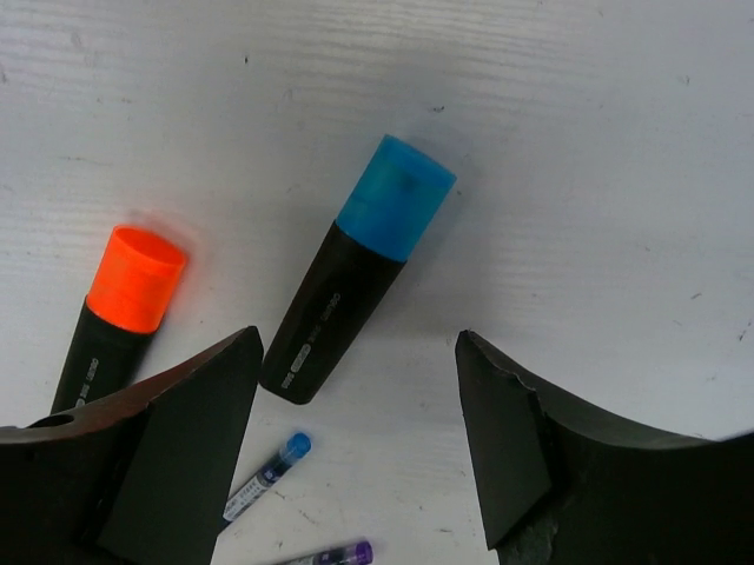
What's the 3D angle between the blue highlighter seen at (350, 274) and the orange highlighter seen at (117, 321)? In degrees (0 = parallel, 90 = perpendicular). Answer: 2°
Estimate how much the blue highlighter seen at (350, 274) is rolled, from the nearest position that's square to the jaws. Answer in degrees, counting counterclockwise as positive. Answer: -32
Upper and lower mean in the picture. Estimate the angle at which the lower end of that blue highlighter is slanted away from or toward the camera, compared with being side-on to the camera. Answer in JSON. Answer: {"direction": "away", "degrees": 26}
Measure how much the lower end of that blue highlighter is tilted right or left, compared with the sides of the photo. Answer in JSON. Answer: {"direction": "left", "degrees": 31}
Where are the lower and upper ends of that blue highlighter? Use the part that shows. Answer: (277, 395) and (423, 154)
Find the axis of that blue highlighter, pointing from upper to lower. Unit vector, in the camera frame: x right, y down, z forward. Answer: x=-0.50, y=0.77, z=0.39
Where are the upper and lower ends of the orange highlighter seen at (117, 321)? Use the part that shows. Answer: (154, 233) and (77, 418)
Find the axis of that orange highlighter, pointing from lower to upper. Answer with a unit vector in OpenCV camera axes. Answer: x=0.53, y=-0.76, z=-0.38
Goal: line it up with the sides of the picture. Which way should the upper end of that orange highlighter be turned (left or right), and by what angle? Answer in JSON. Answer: {"turn": "left", "degrees": 23}
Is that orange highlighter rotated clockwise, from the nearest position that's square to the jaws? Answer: yes
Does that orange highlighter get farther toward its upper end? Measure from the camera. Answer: no
